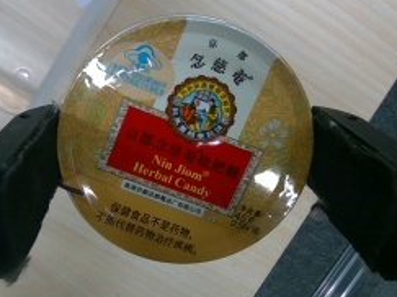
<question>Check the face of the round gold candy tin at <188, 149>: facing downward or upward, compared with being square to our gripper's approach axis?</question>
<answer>up</answer>
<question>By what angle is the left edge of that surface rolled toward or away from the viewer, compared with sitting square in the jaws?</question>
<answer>toward by 1°</answer>
